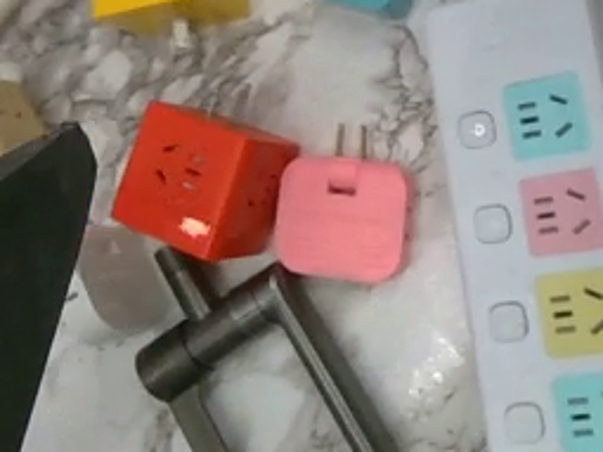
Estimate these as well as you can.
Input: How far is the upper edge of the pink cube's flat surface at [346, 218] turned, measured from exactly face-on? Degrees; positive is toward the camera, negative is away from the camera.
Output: -1
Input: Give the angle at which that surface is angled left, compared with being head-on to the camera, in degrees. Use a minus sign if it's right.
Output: 18
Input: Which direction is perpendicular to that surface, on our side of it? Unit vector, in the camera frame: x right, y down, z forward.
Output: [-0.35, -0.02, -0.94]
